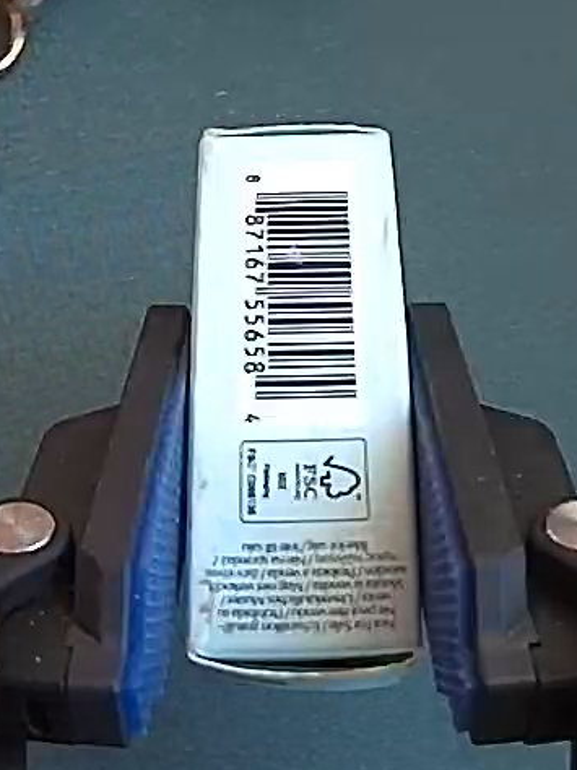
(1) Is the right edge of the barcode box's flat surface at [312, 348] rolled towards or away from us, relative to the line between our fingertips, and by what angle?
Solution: 3° towards us
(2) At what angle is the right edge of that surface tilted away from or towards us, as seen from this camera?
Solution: 1° towards us
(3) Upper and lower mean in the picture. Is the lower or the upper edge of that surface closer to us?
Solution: the lower edge
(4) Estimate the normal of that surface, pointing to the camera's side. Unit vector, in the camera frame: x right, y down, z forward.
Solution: (-0.03, -0.36, -0.93)
